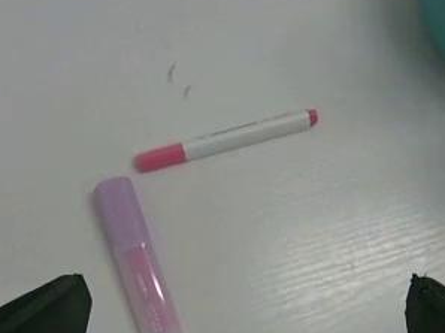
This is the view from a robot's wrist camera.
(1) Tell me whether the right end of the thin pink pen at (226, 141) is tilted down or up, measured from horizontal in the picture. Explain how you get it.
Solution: Ends: right (318, 116); left (133, 167)
Result: up
